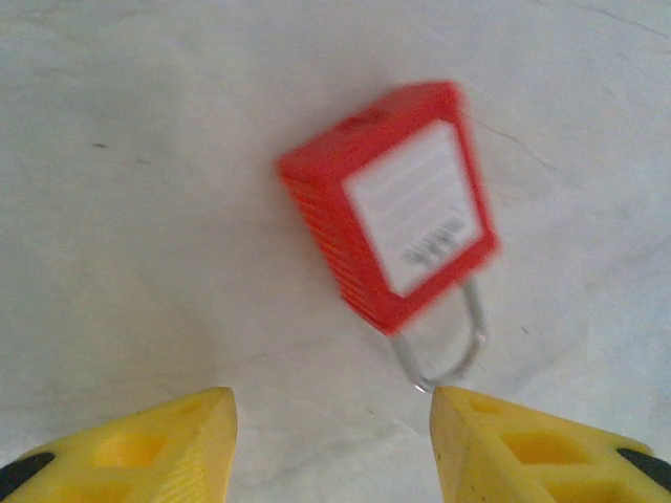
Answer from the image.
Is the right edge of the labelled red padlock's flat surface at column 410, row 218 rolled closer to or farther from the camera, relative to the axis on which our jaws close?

farther

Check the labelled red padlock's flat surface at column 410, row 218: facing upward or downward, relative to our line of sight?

down

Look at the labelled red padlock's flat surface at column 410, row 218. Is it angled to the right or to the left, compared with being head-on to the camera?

right

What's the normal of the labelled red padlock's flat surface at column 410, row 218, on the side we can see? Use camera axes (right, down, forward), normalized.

x=0.46, y=0.28, z=-0.84

